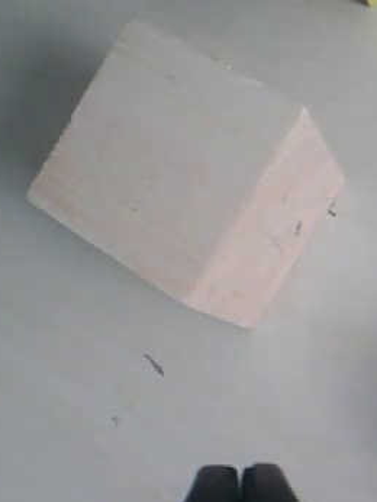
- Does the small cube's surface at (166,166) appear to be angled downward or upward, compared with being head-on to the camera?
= Up.
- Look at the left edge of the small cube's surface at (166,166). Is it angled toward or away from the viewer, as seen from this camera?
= Away.
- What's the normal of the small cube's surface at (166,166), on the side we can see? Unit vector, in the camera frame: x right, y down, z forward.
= [-0.38, -0.19, -0.90]
